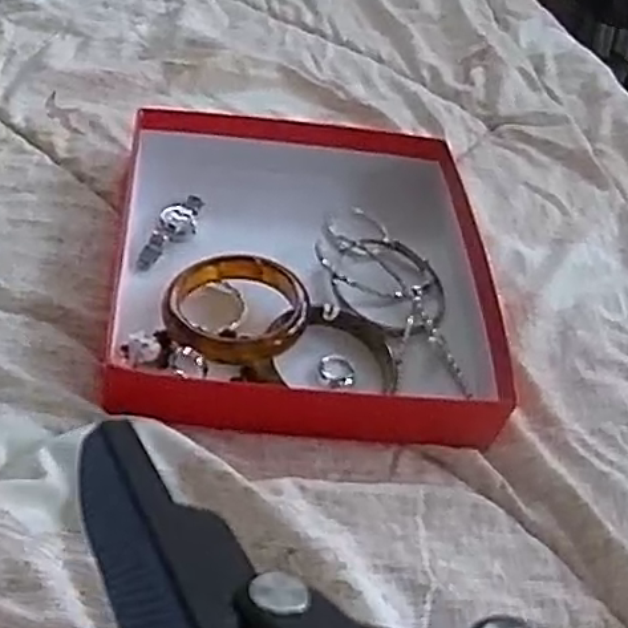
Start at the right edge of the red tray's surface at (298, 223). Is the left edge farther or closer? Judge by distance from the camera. Closer.
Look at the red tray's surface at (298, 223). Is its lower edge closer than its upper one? Yes.
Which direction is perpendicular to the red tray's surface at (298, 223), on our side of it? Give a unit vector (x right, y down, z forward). x=0.23, y=-0.67, z=-0.70
